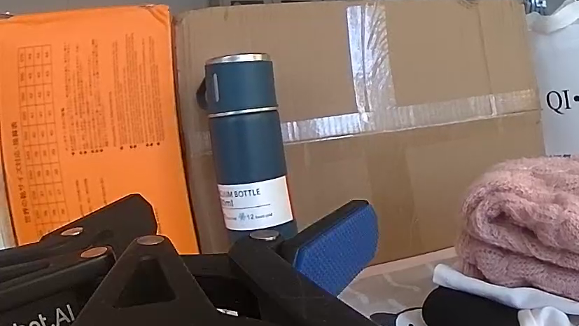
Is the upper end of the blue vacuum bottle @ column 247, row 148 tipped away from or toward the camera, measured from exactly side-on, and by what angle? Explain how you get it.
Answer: Ends: upper column 232, row 54; lower column 268, row 242
Axis, lower to upper (right, down, forward): x=-0.19, y=-0.98, z=-0.11
Result: toward by 4°
